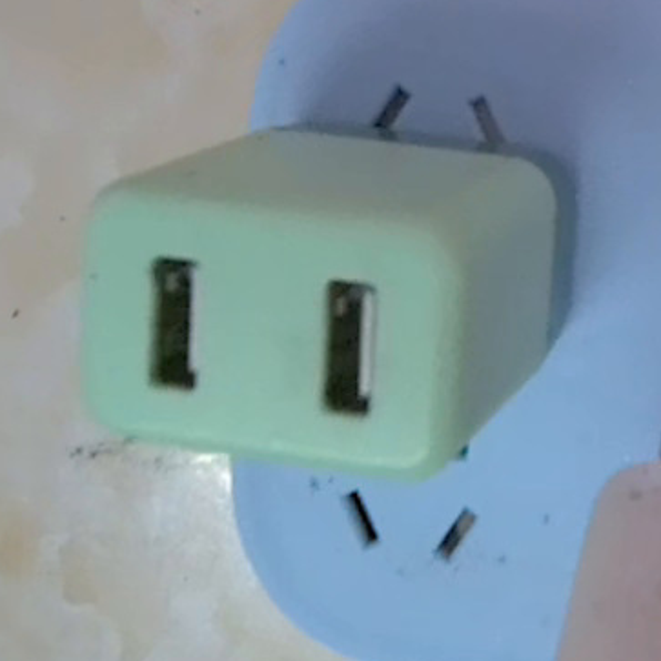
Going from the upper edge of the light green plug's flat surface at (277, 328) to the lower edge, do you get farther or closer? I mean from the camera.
Farther
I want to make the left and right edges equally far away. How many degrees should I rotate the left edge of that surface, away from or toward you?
Turn it 28 degrees toward me
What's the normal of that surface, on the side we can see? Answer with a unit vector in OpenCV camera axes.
(-0.42, 0.26, -0.87)
